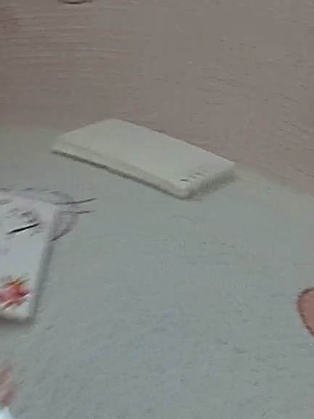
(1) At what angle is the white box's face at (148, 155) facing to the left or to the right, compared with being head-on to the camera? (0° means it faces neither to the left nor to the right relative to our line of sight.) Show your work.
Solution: Normal (right, down, forward): [0.07, -0.82, -0.56]
Result: 6 degrees right.
